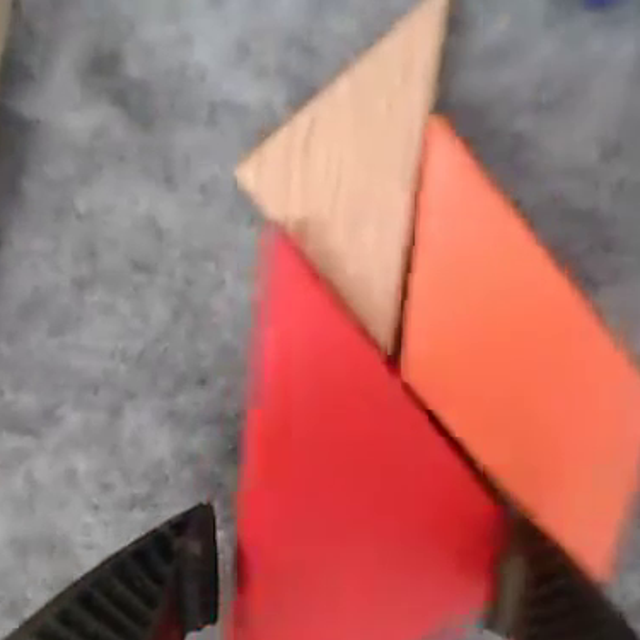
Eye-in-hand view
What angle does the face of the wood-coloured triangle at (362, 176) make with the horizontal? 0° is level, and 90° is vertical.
3°.

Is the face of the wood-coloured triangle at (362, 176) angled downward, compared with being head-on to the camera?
Yes.

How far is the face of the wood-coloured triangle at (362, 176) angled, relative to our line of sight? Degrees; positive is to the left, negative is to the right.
-3

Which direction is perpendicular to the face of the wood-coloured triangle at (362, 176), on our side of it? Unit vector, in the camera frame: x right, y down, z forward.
(0.01, 0.32, -0.95)

